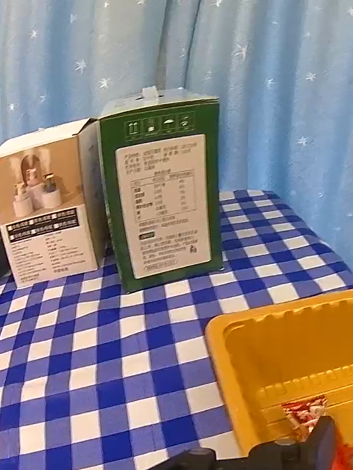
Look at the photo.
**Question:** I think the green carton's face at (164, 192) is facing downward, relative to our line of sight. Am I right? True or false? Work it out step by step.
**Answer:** Normal (right, down, forward): (0.15, 0.39, -0.91)
Result: true

